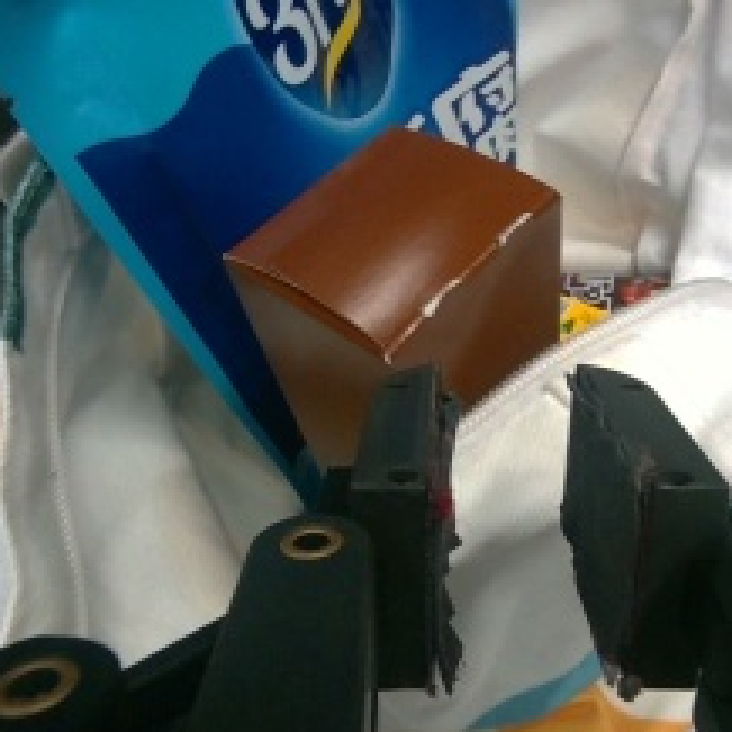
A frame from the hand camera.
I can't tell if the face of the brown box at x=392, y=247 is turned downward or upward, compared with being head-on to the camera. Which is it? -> upward
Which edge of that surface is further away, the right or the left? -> the left edge
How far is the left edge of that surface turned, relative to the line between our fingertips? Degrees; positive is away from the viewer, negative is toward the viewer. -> 5
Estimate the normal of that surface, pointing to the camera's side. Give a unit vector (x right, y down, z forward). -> [-0.16, -0.58, -0.80]
